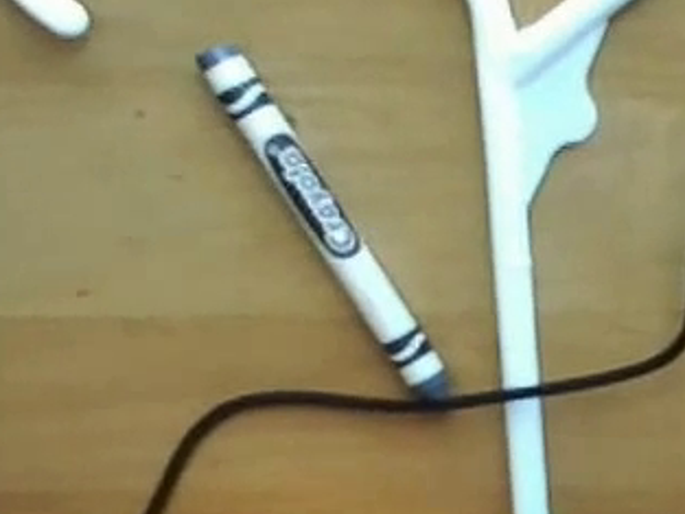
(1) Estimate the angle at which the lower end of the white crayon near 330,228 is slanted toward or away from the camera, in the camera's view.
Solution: 0 deg
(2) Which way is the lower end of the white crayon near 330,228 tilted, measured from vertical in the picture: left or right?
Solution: Right
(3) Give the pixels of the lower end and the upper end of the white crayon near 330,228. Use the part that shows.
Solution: 440,397 and 212,47
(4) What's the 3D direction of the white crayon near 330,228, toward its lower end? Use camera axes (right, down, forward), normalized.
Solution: (0.51, 0.86, 0.02)
